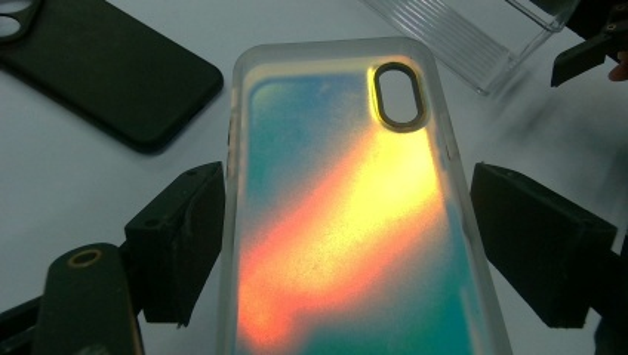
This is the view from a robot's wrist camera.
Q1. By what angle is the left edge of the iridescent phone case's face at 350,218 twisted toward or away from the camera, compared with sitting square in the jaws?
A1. Away by 2°

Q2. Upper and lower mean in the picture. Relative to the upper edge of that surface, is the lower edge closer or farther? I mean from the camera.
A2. Closer

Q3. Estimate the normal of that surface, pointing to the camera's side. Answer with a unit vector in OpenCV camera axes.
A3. x=-0.04, y=-0.35, z=-0.94

